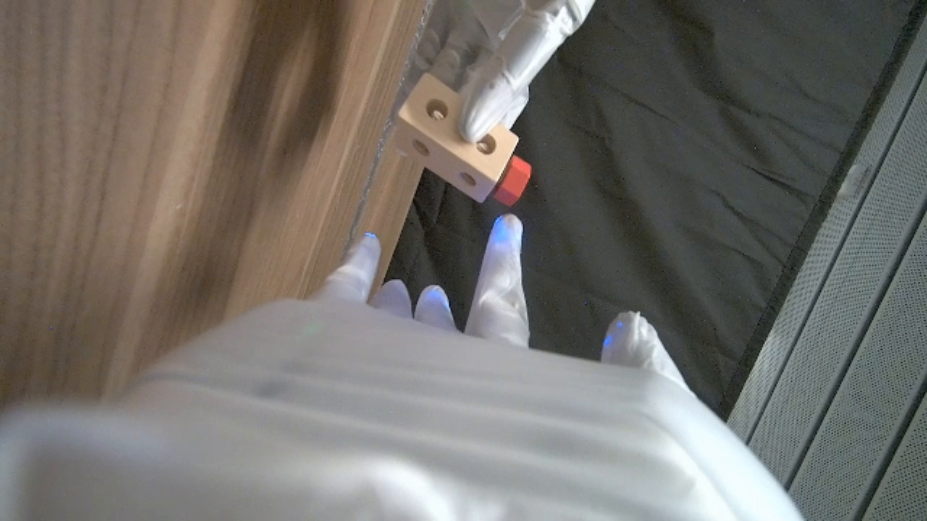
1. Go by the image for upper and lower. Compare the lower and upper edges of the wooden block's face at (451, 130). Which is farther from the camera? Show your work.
Normal (right, down, forward): (0.20, -0.16, -0.97)
Result: upper
